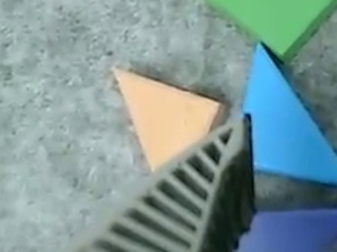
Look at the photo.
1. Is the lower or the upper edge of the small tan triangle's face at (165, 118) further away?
The upper edge
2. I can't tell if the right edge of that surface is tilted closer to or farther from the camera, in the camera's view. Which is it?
Closer to the camera
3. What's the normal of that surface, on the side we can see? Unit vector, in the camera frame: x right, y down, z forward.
[-0.42, -0.12, -0.90]
